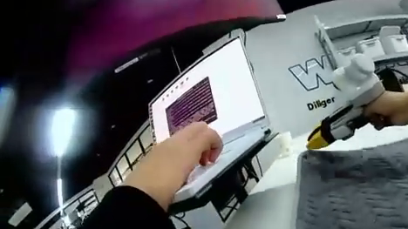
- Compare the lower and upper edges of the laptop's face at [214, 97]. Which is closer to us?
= The lower edge
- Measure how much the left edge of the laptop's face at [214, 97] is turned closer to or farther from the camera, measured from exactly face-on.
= Farther from the camera by 39 degrees
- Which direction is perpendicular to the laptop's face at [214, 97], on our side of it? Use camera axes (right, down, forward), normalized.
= x=-0.66, y=-0.15, z=-0.74
